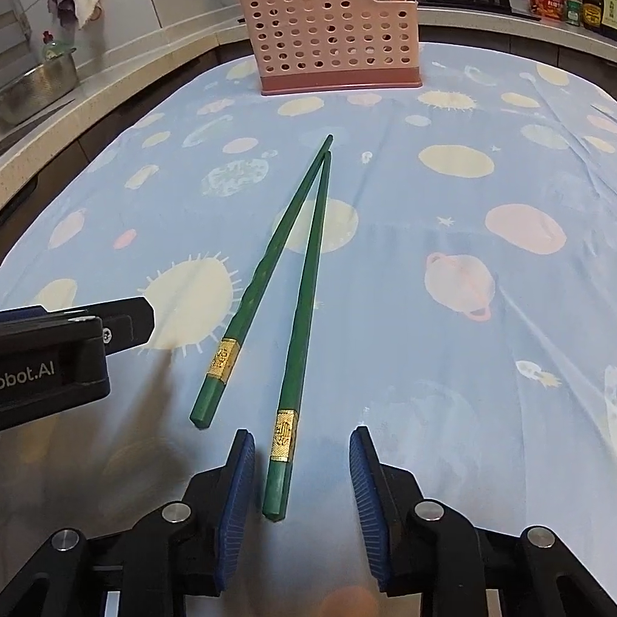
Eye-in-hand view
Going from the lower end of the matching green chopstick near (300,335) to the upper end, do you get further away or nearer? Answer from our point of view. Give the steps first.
Ends: upper (329,151); lower (271,520)
Axis, lower to upper (right, down, forward): x=0.11, y=-0.76, z=0.64
Result: further away
